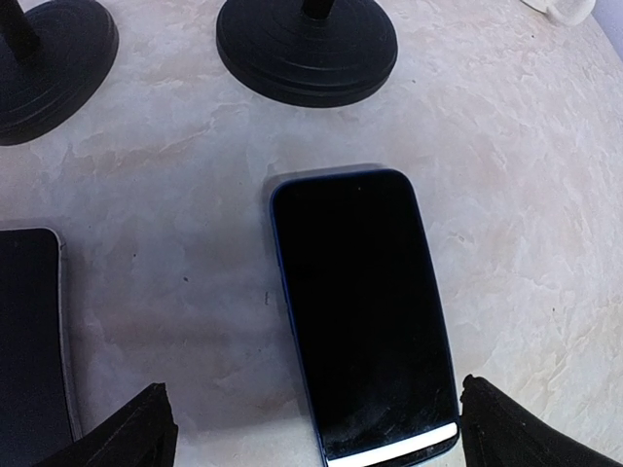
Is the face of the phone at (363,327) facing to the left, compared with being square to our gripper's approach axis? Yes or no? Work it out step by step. Normal (right, down, forward): (0.17, -0.22, -0.96)
Fingers: (0.00, -0.44, 0.90)
Result: no
